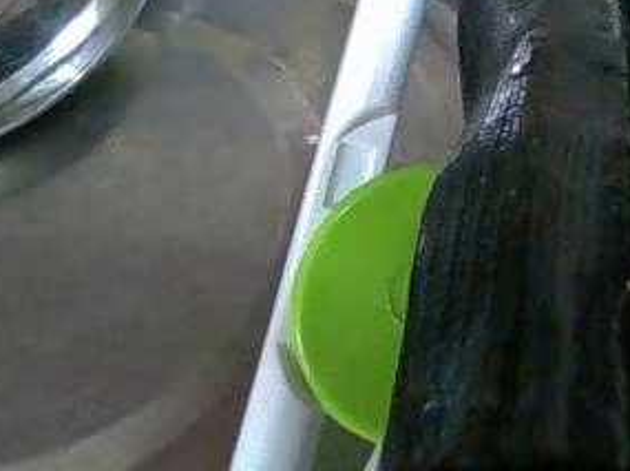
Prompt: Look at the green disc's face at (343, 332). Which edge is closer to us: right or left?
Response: Right.

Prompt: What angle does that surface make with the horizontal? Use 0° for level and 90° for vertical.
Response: 40 degrees.

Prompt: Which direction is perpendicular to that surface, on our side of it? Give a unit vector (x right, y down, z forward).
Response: [-0.60, -0.12, -0.79]

